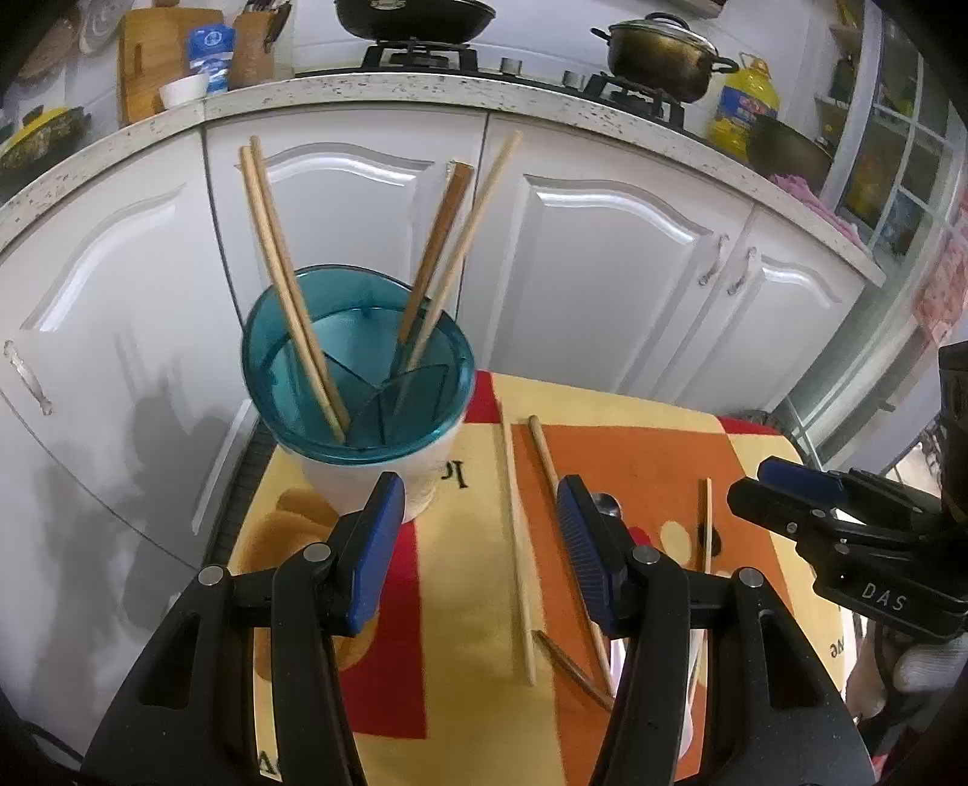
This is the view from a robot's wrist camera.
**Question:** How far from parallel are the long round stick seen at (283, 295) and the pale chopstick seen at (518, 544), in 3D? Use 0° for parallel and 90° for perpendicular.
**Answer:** 70 degrees

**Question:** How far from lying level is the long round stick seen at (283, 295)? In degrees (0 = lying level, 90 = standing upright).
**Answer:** 62 degrees

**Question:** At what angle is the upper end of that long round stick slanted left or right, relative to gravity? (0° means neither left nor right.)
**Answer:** 8 degrees left

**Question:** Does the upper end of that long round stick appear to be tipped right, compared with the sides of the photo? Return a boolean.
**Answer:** false

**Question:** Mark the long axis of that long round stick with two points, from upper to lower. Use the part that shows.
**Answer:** (245, 145) and (341, 442)

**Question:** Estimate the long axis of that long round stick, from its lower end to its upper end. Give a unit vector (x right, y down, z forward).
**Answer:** x=-0.19, y=-0.86, z=-0.46

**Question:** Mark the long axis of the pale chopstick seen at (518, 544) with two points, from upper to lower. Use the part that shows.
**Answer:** (504, 401) and (530, 686)

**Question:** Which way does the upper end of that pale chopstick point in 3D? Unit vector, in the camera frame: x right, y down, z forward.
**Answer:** x=-0.05, y=-0.75, z=0.66

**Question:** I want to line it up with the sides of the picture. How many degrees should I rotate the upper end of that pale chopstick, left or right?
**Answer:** turn it 5 degrees right

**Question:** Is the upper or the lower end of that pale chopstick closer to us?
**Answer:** the lower end

